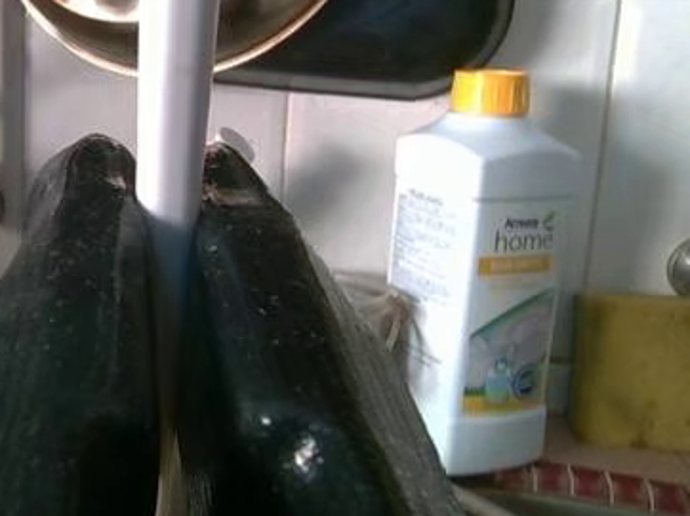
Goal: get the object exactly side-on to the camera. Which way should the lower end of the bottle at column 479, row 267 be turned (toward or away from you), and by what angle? Turn it toward me by 13 degrees
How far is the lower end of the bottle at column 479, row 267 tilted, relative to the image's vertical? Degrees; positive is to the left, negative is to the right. 2
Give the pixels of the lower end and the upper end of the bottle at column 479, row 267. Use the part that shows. column 472, row 478 and column 485, row 69
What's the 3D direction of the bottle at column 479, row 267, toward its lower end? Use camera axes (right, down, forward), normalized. x=-0.04, y=0.98, z=0.21
